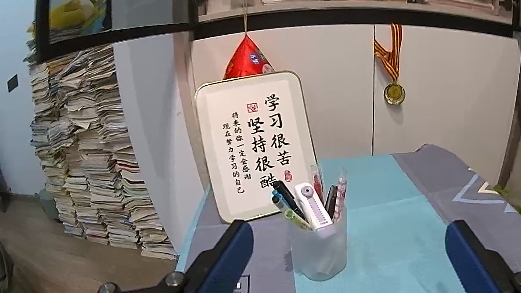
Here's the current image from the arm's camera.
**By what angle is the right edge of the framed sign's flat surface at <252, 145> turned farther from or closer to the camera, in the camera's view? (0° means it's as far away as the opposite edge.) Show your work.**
Normal (right, down, forward): [0.09, -0.05, -0.99]
Result: 4 degrees farther from the camera

